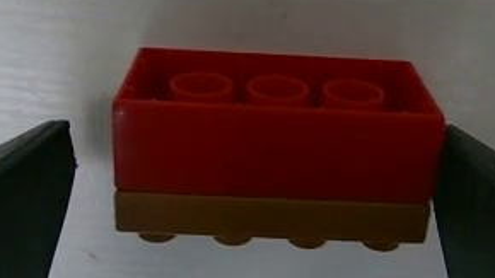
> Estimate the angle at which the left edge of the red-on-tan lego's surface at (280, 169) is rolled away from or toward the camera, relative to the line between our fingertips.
toward the camera by 2°
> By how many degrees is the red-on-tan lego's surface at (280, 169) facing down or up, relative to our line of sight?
down by 29°
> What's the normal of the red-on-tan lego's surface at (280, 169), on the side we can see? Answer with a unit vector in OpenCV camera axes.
x=-0.01, y=0.45, z=-0.89
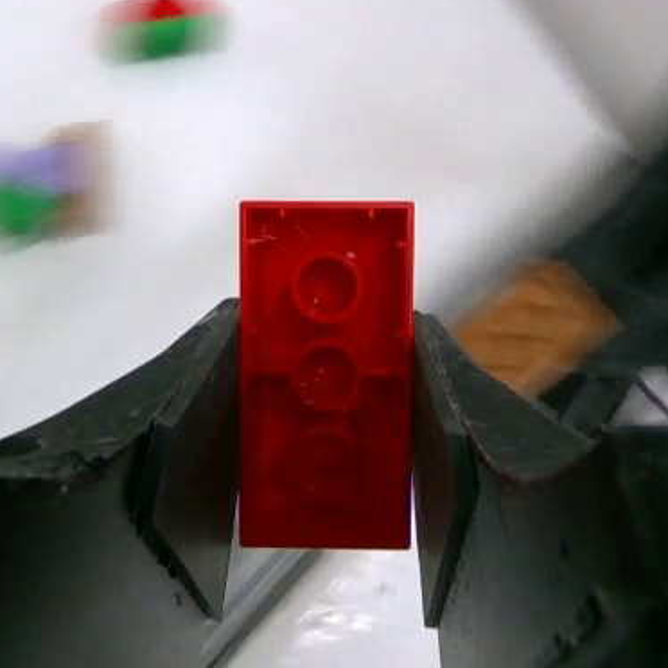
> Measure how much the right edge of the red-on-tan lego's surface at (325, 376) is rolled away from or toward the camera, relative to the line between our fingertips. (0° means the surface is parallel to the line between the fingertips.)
0°
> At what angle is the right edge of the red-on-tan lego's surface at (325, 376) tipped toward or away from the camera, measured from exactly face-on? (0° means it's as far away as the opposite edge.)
toward the camera by 3°
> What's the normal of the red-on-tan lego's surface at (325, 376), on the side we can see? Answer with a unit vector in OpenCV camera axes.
x=-0.05, y=0.06, z=-1.00
